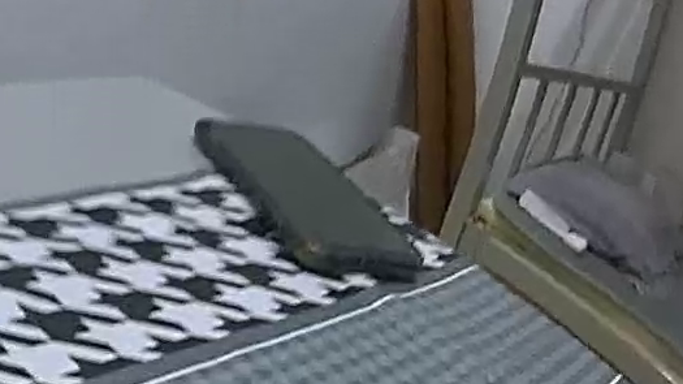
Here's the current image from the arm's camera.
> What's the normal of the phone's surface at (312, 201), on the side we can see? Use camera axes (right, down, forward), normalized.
(0.31, -0.88, -0.35)
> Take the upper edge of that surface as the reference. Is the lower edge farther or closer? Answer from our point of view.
Closer
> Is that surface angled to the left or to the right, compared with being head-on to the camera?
To the right
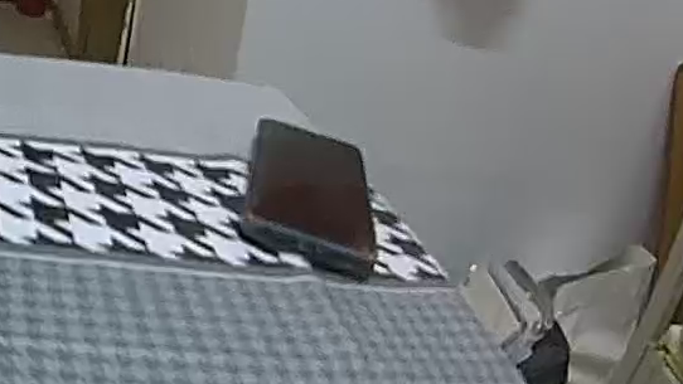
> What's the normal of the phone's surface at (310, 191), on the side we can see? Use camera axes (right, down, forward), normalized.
(0.30, -0.88, -0.37)
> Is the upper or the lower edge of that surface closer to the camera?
The lower edge
